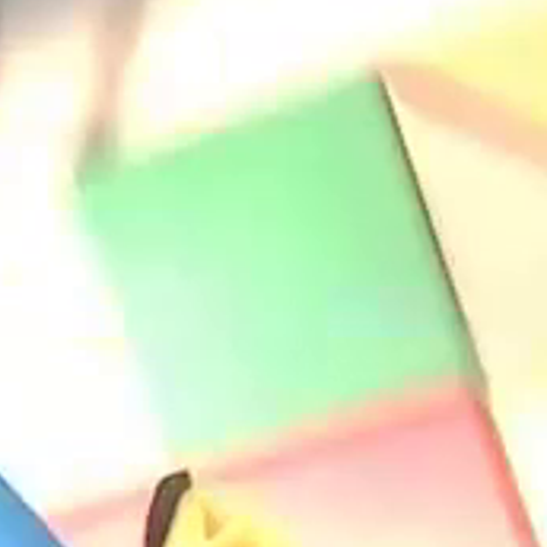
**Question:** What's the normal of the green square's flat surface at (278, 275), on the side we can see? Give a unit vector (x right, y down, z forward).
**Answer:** [-0.02, 0.16, -0.99]

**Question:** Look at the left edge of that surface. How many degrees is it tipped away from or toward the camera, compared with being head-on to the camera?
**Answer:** 1° away from the camera

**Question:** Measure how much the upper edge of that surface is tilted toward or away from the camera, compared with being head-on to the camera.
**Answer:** 9° toward the camera

